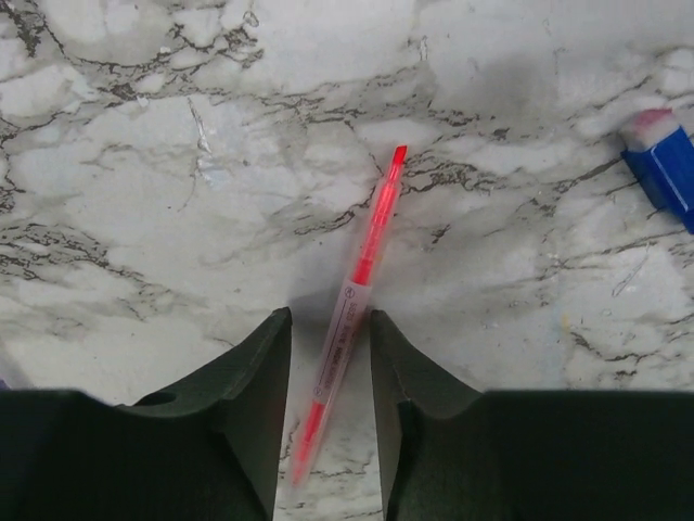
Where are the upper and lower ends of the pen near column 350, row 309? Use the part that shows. column 402, row 145 and column 294, row 486
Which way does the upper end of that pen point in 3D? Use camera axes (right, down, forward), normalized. x=0.27, y=-0.90, z=-0.34
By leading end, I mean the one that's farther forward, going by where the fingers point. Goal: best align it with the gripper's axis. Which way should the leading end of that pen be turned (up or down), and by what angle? turn it 61° down
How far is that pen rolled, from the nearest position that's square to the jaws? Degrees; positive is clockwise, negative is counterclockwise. 18
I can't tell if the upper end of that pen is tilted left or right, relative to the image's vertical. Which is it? right
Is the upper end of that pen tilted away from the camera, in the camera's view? no
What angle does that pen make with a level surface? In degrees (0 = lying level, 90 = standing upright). 2°
